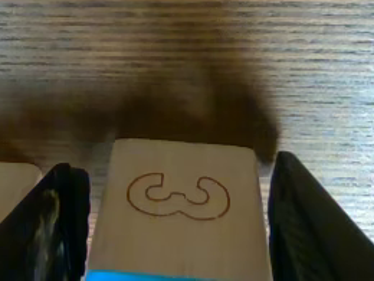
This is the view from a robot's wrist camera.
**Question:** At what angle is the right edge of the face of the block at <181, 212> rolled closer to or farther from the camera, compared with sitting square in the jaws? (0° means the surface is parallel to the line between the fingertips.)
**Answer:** 0 deg.

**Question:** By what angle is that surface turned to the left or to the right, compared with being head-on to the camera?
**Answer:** 3 deg right.

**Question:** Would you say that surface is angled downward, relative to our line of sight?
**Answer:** No.

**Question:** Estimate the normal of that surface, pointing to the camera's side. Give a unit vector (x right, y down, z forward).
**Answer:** (0.04, -0.72, -0.69)

